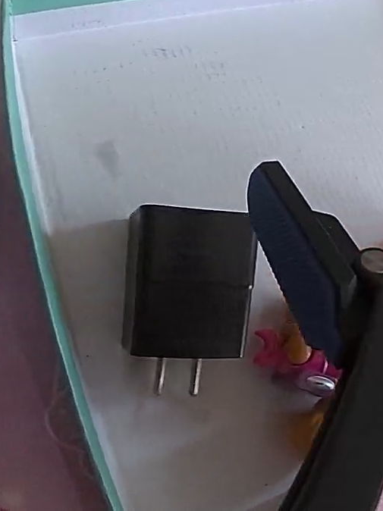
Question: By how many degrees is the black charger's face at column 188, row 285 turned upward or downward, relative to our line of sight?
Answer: 4 deg down

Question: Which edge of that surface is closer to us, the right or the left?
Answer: Left

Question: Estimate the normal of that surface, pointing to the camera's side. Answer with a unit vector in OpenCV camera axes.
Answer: [0.26, 0.01, -0.97]

